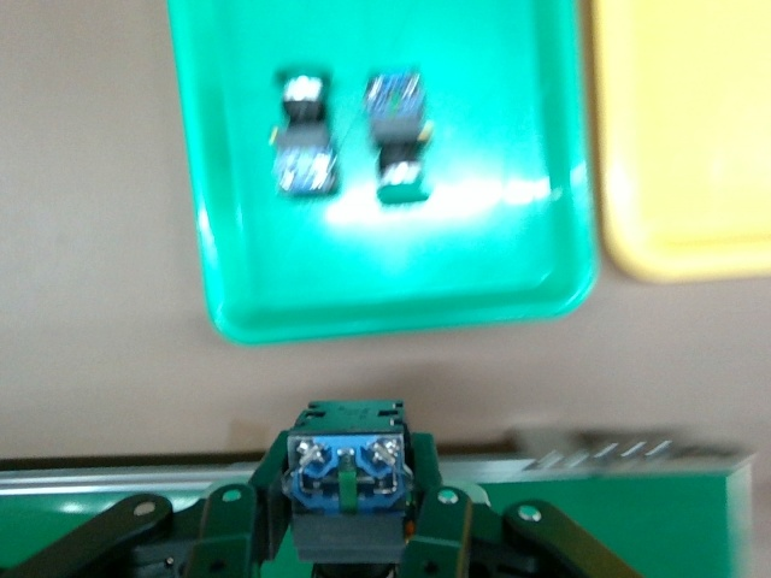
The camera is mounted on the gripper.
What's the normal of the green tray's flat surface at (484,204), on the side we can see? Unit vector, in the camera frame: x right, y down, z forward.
[-0.09, 0.06, -0.99]
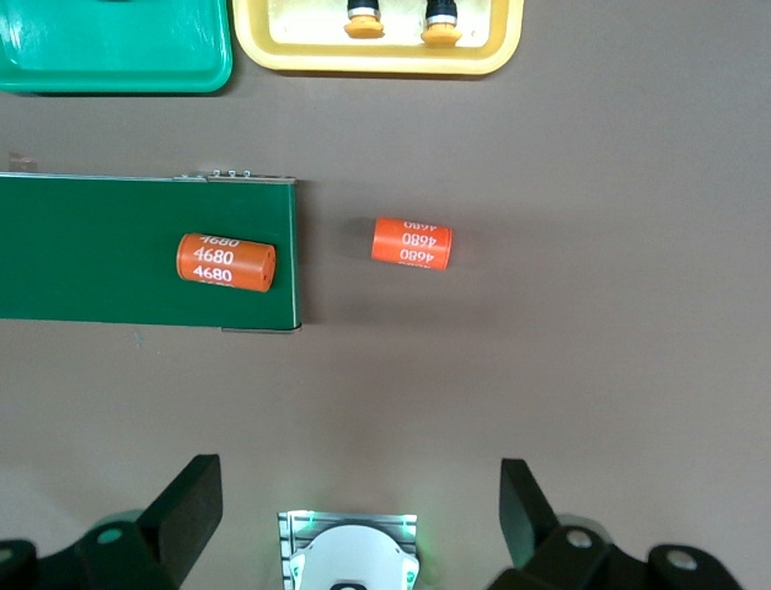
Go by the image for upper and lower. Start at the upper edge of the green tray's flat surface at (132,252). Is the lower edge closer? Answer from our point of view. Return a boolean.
False
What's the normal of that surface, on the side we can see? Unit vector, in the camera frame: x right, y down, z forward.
[-0.01, 0.33, -0.94]
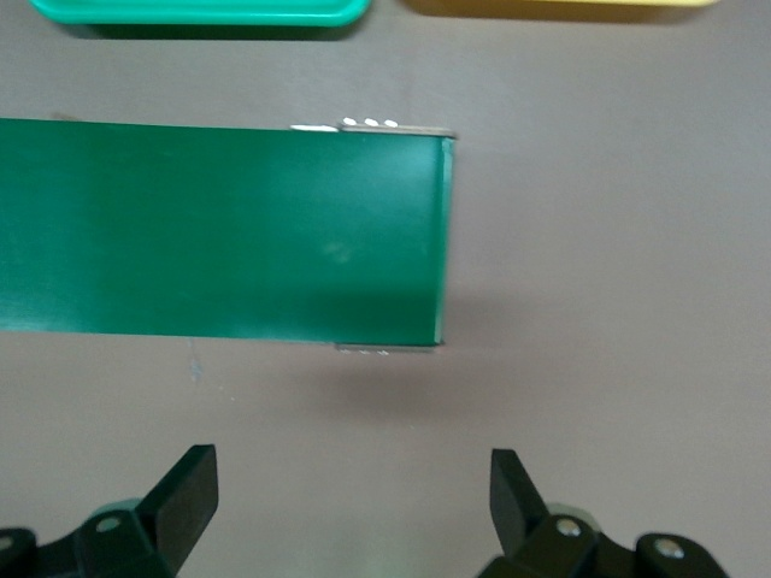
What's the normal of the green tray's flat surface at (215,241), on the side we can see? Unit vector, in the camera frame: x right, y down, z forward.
[0.02, 0.18, -0.98]
